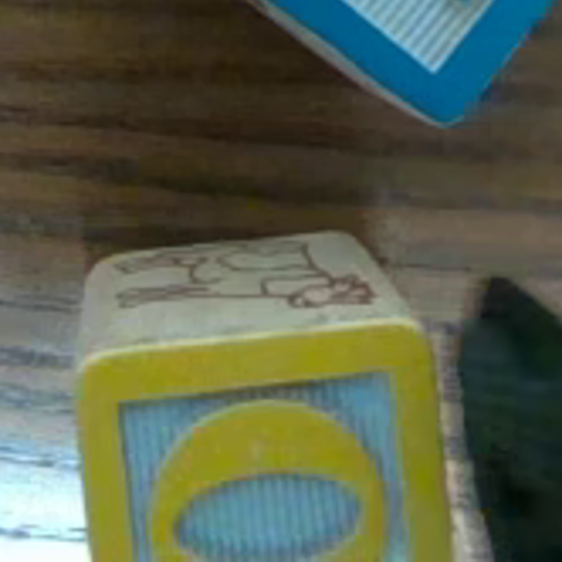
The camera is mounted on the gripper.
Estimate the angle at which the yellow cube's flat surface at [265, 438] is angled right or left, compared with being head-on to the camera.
4 deg right.
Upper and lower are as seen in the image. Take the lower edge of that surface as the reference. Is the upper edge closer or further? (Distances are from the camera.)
Closer.
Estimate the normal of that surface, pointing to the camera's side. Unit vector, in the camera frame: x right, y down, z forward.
(0.09, 0.25, -0.97)
